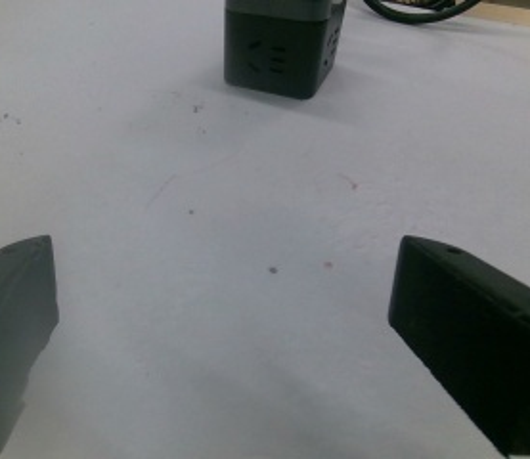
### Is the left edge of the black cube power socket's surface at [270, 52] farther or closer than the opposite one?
Farther

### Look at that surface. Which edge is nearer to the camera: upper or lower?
Upper

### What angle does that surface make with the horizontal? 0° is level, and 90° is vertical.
89 degrees

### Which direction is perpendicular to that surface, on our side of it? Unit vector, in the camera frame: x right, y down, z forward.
[-0.35, 0.65, -0.67]

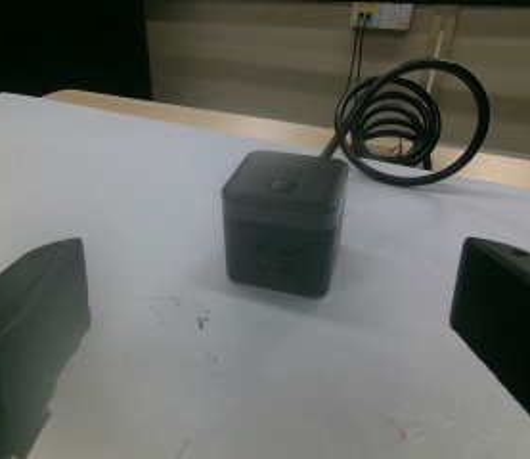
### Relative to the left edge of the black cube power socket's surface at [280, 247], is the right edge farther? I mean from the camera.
No

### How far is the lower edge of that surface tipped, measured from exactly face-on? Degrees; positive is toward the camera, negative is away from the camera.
-36

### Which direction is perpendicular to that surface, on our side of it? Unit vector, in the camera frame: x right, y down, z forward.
[-0.25, 0.54, -0.80]

